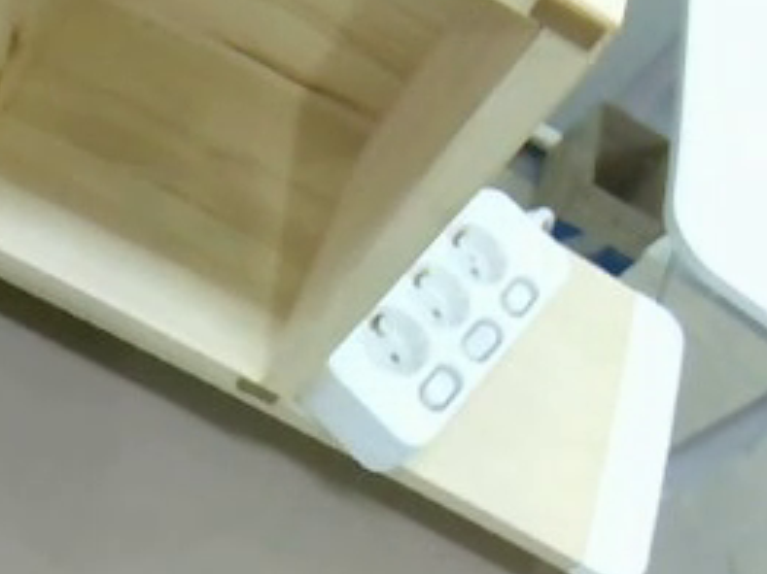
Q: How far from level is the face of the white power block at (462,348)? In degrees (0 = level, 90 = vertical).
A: 3°
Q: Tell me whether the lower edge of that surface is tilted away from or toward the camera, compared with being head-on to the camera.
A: toward the camera
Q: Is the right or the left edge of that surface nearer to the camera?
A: the left edge
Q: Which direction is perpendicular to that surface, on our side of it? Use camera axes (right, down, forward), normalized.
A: (0.48, -0.46, -0.75)
